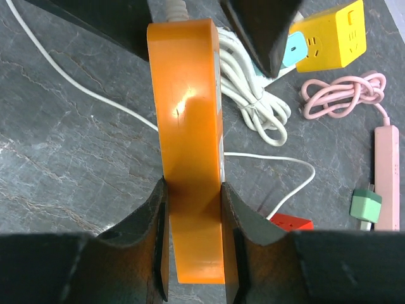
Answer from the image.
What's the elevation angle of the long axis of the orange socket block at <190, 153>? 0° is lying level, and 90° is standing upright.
18°
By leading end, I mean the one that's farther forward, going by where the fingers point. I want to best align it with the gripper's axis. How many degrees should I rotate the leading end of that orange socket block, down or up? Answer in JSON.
{"turn": "down", "degrees": 58}
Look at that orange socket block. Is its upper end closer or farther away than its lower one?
Closer
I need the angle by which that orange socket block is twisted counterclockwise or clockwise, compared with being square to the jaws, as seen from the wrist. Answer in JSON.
{"direction": "counterclockwise", "degrees": 3}
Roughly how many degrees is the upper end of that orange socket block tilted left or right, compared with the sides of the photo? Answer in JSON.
{"direction": "left", "degrees": 4}
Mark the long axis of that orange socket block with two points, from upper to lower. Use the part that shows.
<181, 20> and <200, 285>
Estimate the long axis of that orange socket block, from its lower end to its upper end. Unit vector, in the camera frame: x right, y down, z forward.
x=-0.05, y=-0.95, z=-0.31
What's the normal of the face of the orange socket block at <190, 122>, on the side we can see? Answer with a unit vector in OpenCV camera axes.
x=-0.08, y=0.30, z=-0.95
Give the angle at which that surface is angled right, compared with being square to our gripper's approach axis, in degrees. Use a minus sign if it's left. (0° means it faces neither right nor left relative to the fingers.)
-6
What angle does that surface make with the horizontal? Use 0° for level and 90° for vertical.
38°
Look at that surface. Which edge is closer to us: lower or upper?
Upper
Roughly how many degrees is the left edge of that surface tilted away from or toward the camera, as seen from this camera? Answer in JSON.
{"direction": "away", "degrees": 7}
